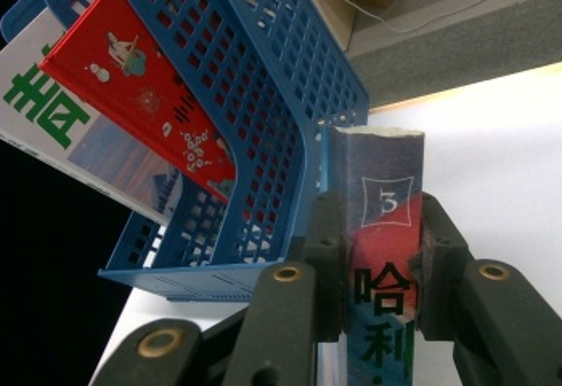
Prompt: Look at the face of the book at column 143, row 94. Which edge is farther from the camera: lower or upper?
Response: The upper edge.

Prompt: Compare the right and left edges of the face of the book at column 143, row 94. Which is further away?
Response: The right edge.

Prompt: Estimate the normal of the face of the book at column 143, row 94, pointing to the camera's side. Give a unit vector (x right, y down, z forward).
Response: [0.79, -0.09, -0.61]

